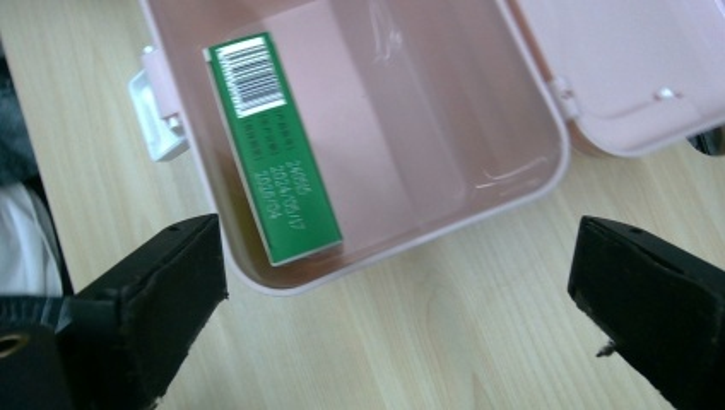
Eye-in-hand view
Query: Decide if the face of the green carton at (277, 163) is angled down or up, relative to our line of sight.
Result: Up
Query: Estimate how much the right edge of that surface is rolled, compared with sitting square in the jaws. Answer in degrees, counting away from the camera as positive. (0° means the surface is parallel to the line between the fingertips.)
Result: 1
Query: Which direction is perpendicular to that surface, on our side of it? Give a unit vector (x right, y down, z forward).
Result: (0.03, -0.14, -0.99)
